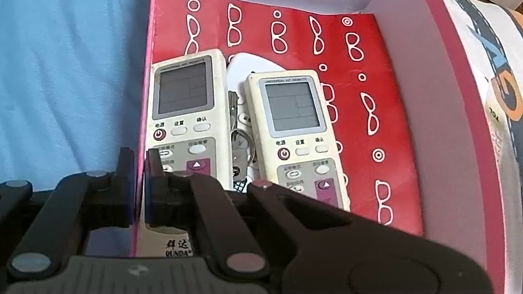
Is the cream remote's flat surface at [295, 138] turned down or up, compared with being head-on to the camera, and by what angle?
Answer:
25° up
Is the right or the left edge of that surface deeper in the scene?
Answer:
right
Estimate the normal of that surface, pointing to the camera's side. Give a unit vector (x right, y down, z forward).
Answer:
x=0.32, y=-0.37, z=-0.87
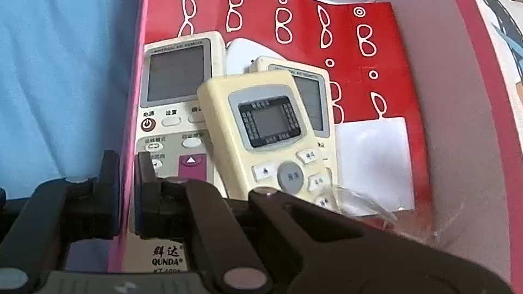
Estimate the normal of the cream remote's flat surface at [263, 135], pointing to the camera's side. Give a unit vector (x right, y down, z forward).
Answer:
x=0.55, y=-0.31, z=-0.78
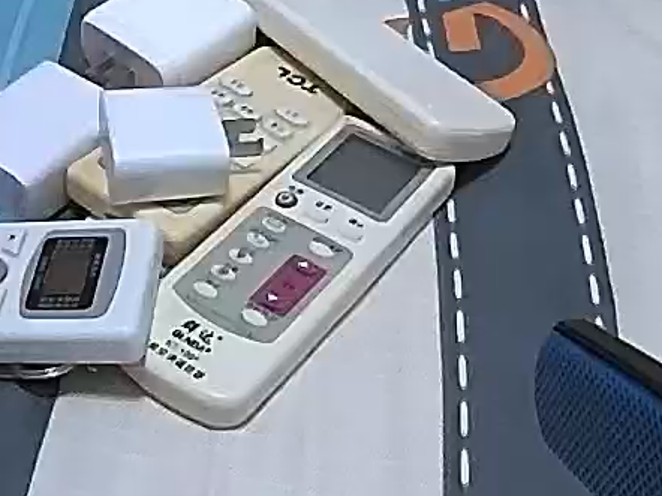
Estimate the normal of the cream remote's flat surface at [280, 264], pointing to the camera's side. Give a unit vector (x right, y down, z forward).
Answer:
x=0.10, y=-0.68, z=-0.72
